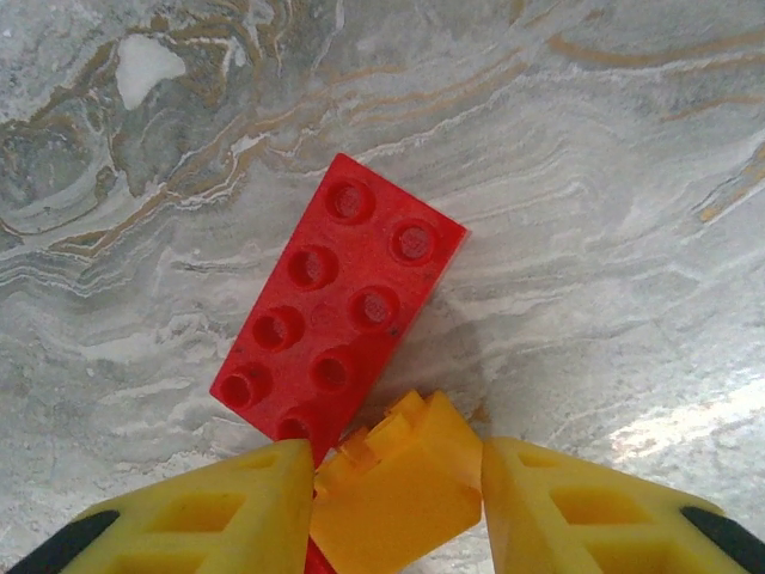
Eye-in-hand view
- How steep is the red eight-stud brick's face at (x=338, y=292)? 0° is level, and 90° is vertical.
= 2°
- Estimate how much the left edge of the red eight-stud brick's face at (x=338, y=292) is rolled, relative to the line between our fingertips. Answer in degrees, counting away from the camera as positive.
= 11
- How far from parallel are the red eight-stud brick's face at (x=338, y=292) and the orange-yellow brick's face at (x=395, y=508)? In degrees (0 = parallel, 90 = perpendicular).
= 12°
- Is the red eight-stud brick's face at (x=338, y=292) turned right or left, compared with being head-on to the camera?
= left
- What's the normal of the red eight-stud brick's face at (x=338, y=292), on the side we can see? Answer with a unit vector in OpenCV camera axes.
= (-0.22, 0.09, -0.97)
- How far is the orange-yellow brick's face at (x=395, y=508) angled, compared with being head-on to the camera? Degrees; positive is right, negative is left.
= -5
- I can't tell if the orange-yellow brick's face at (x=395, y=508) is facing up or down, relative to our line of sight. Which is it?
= down
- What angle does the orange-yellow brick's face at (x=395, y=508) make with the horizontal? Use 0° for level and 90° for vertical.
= 12°
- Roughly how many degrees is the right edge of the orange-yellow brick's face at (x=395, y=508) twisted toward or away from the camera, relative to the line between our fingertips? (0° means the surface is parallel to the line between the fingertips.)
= toward the camera by 4°
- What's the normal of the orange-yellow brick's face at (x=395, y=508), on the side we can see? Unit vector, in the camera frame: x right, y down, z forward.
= (-0.10, 0.25, -0.96)
